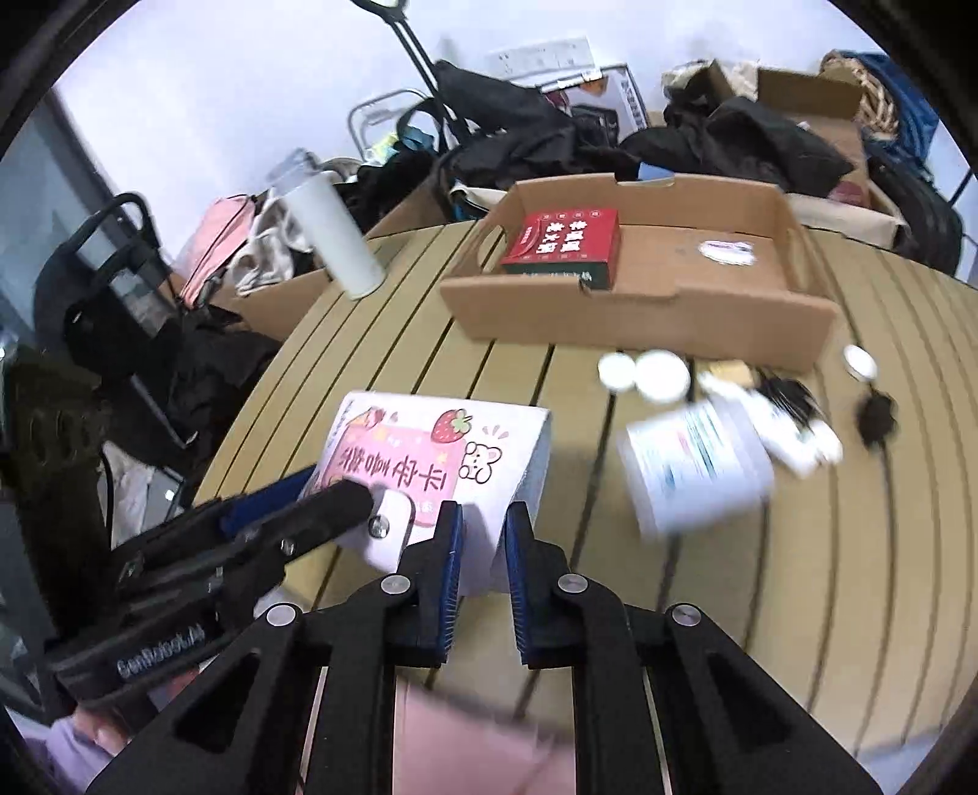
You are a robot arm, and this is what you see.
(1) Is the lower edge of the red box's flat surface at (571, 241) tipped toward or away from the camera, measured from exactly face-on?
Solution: Toward the camera.
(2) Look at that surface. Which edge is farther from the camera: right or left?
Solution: The left edge.
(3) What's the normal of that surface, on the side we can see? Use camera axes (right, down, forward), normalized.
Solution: (-0.34, -0.57, -0.75)
